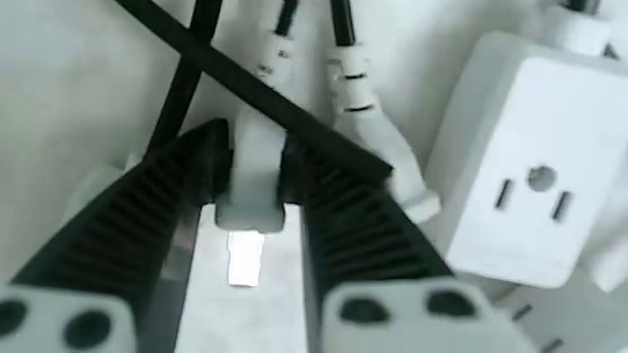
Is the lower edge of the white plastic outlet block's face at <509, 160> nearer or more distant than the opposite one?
More distant
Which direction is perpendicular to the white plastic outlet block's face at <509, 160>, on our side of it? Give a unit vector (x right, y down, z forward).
[0.03, 0.43, -0.90]
